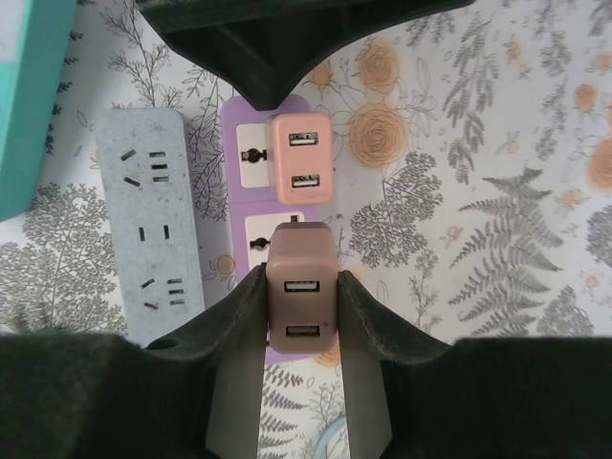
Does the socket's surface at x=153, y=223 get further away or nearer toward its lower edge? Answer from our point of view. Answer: Further away
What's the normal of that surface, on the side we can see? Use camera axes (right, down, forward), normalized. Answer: [0.20, 0.23, -0.95]
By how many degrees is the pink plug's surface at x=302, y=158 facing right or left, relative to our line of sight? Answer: Right by 10°
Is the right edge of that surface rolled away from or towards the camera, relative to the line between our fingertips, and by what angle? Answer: Away by 11°
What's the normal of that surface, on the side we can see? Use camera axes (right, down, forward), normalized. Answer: [0.18, 0.25, -0.95]
